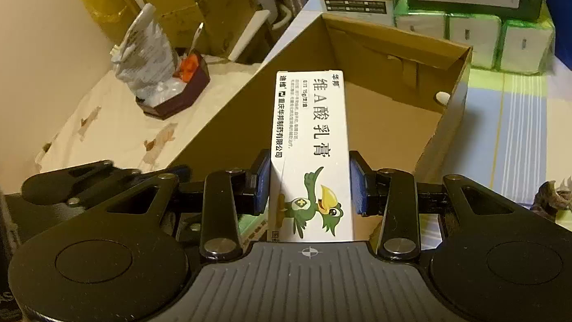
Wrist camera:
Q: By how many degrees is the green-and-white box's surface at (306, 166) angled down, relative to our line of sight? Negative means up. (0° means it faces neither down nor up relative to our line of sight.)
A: -22
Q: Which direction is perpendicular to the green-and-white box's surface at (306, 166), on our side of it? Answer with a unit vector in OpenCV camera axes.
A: (-0.13, -0.39, -0.91)
